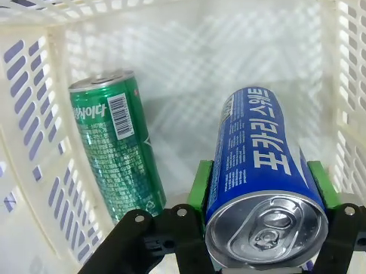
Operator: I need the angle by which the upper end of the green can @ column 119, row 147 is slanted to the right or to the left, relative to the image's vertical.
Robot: 15 degrees left
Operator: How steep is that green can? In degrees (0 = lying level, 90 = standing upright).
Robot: 1 degree
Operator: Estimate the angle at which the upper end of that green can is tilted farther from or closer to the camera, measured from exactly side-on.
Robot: 23 degrees closer
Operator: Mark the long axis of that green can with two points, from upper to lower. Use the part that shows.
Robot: column 101, row 73 and column 142, row 219
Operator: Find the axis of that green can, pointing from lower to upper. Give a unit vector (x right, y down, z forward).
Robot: [-0.17, -0.91, -0.37]
